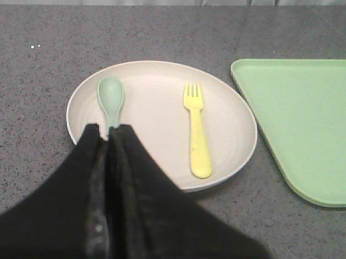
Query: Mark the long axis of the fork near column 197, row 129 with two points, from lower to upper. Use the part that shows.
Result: column 202, row 177 and column 191, row 82
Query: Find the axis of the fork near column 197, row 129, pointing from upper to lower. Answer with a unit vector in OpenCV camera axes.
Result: (0.01, 0.67, -0.75)
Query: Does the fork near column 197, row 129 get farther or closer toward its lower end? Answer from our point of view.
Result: closer
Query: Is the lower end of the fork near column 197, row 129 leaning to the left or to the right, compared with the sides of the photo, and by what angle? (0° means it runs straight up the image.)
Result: right by 7°
